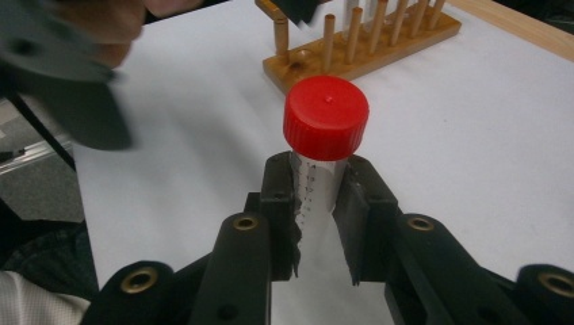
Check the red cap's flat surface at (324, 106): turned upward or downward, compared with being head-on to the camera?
Up
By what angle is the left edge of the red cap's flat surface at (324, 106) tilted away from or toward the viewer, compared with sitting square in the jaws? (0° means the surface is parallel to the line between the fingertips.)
0°
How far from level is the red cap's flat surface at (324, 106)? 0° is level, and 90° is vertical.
4°
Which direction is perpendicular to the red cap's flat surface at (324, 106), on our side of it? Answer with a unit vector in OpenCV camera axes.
(0.00, -0.55, -0.83)
